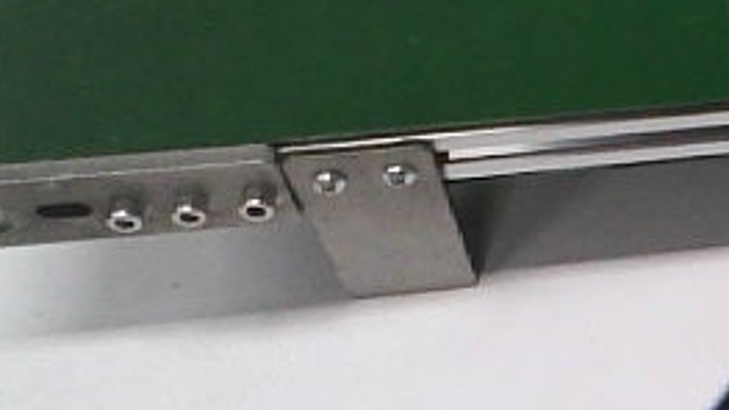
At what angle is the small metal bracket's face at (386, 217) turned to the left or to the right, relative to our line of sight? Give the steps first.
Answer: Normal (right, down, forward): (-0.05, 0.84, -0.53)
Result: left by 4°
